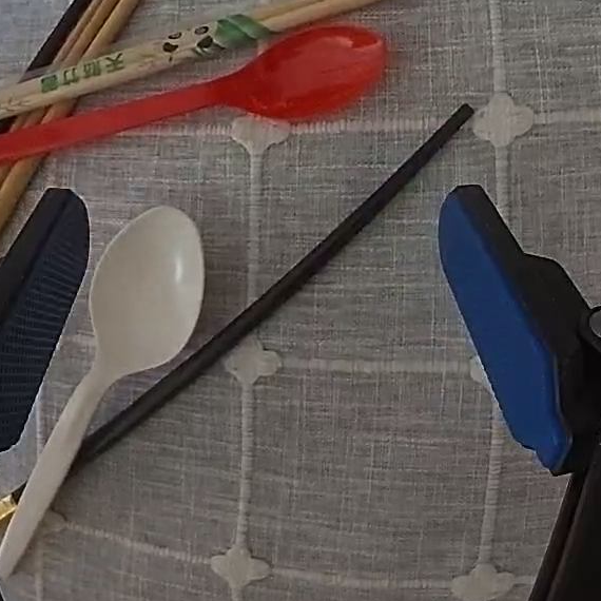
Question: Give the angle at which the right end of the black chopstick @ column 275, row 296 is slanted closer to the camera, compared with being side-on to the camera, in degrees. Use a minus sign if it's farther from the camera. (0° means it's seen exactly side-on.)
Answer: 15

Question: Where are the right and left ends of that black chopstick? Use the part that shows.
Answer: column 469, row 105 and column 66, row 466

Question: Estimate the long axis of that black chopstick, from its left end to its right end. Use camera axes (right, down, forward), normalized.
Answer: x=0.72, y=-0.67, z=-0.20

